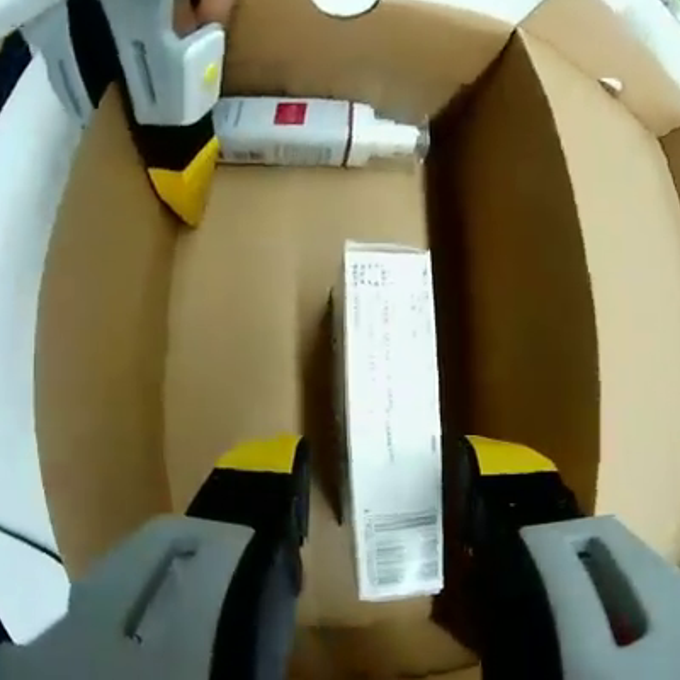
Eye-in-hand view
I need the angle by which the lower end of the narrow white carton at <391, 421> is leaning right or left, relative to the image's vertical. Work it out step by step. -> Ends: lower <398, 598>; upper <380, 240>
Result: right by 3 degrees
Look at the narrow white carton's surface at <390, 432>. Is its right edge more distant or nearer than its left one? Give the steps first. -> Normal (right, down, forward): (0.10, -0.10, -0.99)
Result: more distant
